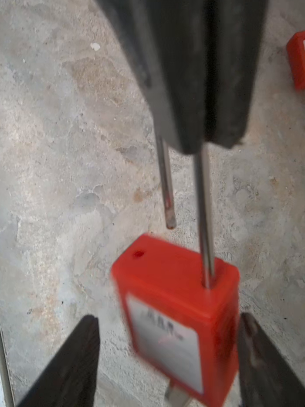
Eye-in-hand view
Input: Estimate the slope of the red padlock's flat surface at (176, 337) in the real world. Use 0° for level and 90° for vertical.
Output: 47°
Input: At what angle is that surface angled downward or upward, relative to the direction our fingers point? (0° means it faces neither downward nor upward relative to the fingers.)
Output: 0°
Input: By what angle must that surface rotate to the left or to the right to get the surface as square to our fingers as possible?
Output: turn it 31° right
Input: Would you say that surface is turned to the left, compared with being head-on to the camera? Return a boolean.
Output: true
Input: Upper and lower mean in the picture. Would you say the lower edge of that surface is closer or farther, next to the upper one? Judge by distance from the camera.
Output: farther
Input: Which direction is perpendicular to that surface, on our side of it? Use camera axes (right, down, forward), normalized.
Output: (-0.52, 0.48, -0.70)
